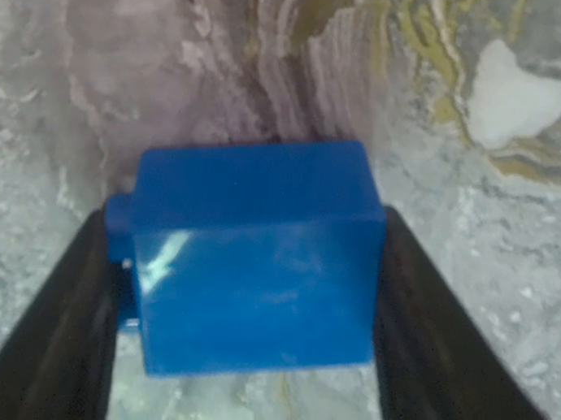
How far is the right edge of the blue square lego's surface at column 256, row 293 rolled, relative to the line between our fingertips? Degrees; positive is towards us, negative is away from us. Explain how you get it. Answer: Normal (right, down, forward): x=0.06, y=0.67, z=-0.74
Line between the fingertips: x=1.00, y=-0.02, z=0.06
Result: 0
